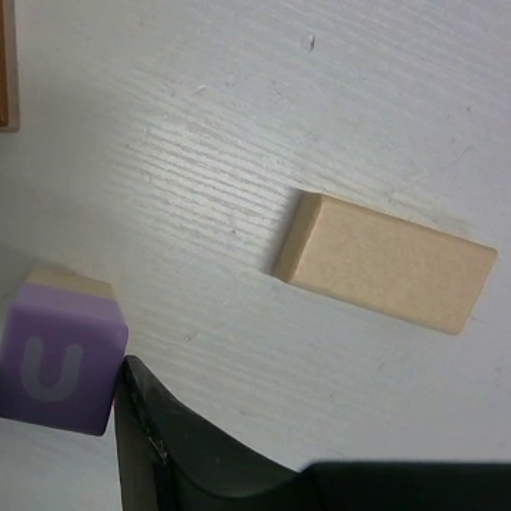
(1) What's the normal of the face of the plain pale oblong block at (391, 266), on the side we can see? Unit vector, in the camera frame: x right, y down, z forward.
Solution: [0.29, 0.17, -0.94]
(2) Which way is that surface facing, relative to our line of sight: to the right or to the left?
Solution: To the right
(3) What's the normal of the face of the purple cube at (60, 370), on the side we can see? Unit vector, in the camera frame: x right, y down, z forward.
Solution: [0.29, 0.16, -0.94]
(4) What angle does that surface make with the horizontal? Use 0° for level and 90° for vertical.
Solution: 1°
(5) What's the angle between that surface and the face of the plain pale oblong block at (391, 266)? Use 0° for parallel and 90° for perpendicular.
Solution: 1°
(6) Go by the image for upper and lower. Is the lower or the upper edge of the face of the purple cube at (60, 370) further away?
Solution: The lower edge
